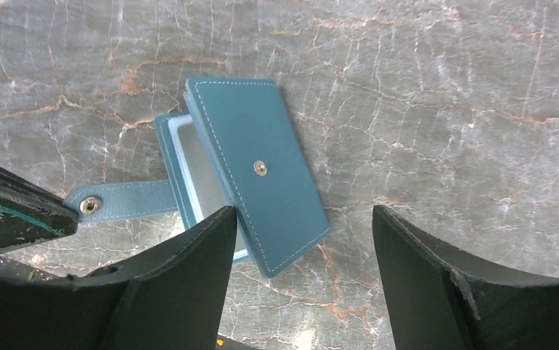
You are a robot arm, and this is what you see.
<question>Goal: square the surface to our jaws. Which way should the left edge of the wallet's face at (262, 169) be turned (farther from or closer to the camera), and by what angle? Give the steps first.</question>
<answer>Normal (right, down, forward): x=0.74, y=-0.30, z=-0.60
Line between the fingertips: x=1.00, y=0.00, z=-0.09
Result: Turn it 53° farther from the camera.</answer>
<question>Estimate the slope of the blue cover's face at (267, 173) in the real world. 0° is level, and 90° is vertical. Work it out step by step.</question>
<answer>Normal (right, down, forward): x=0.74, y=-0.30, z=-0.60
Up: x=-0.06, y=-0.05, z=-1.00
Result: 56°.</answer>
